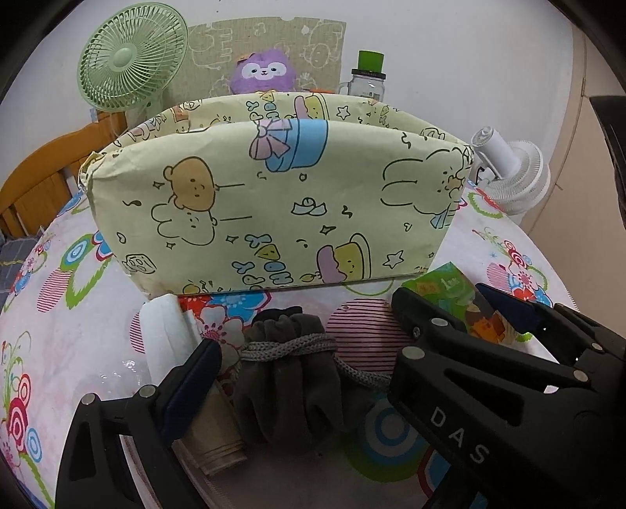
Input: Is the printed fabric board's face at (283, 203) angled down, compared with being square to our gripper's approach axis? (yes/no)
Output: yes
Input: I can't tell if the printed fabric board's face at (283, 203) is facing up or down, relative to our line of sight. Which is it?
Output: down
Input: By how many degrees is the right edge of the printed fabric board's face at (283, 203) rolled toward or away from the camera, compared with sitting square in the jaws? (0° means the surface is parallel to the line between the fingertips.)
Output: away from the camera by 11°
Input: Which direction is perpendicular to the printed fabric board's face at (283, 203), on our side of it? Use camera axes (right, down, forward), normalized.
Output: [0.19, 0.70, -0.69]
